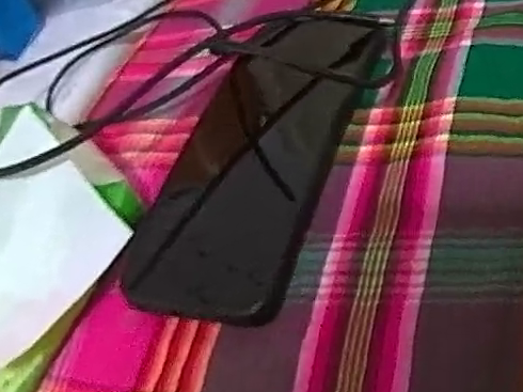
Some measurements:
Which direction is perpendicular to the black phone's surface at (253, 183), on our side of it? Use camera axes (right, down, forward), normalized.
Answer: x=-0.38, y=-0.66, z=-0.65
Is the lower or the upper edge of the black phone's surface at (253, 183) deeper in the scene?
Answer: The upper edge.
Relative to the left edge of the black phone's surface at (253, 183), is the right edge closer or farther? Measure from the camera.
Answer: Closer.
